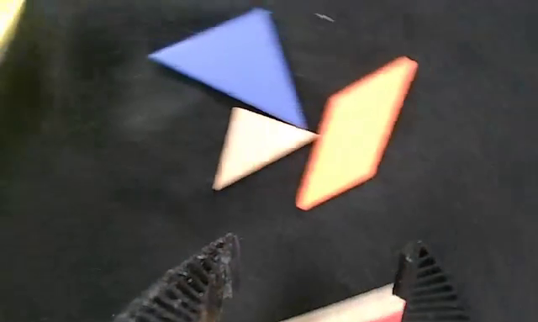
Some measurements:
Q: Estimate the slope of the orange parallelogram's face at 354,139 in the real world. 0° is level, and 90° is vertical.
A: 1 deg.
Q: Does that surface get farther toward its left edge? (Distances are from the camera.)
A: No.
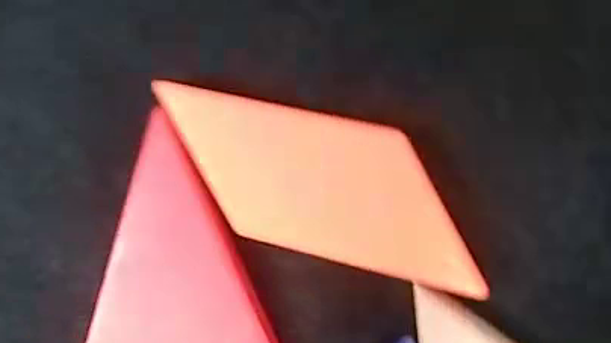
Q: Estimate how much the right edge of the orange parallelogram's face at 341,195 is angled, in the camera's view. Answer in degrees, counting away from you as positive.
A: -3
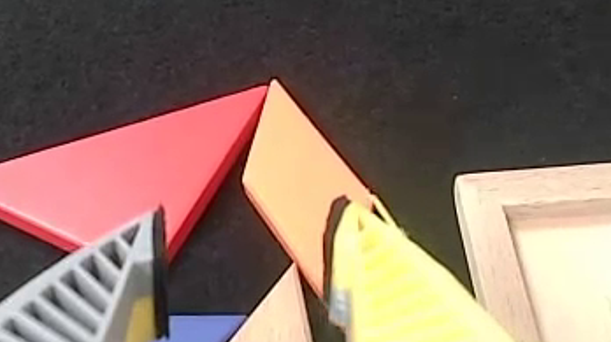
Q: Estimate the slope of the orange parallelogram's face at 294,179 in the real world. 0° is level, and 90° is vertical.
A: 4 deg.
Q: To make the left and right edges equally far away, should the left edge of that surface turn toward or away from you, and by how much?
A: Turn it toward me by 3 deg.
